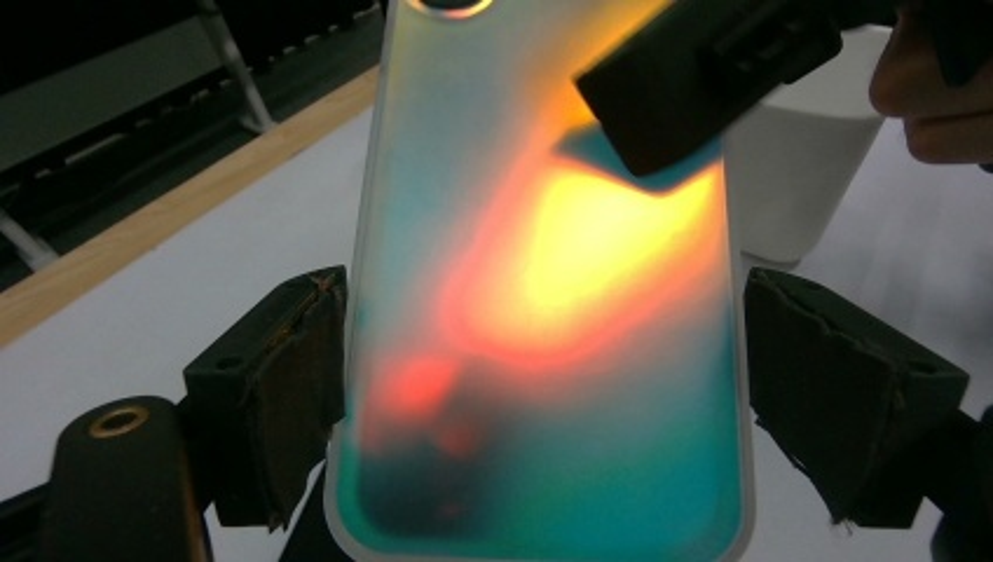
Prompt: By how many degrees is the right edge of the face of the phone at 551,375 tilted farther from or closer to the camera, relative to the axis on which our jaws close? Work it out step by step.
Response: Normal (right, down, forward): [-0.01, -0.14, -0.99]
Line between the fingertips: [1.00, 0.01, 0.00]
Result: 0°

